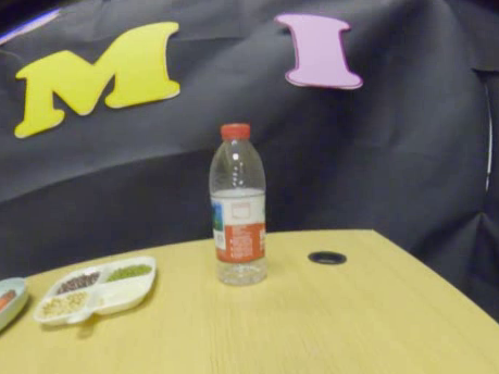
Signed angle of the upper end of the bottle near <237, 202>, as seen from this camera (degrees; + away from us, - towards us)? -4
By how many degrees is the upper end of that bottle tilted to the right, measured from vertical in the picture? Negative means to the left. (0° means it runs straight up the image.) -2
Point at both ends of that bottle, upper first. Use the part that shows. <236, 123> and <240, 284>
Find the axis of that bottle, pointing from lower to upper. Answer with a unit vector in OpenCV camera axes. x=-0.03, y=-1.00, z=-0.01
